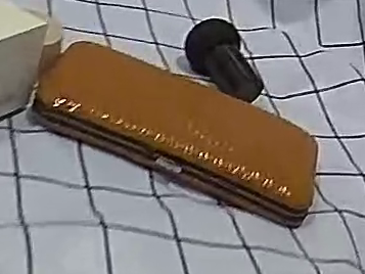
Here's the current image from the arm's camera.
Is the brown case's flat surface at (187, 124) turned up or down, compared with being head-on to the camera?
Up

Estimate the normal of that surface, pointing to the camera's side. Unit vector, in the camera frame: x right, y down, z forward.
[0.31, -0.76, -0.57]

